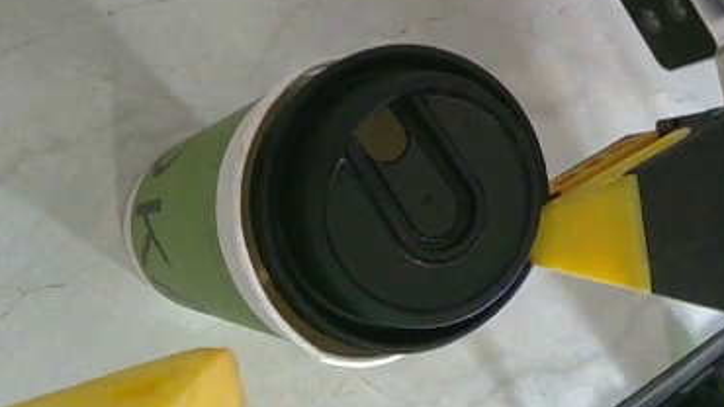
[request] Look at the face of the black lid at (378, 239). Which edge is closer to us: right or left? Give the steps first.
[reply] Normal (right, down, forward): [0.44, -0.02, -0.90]
Result: left
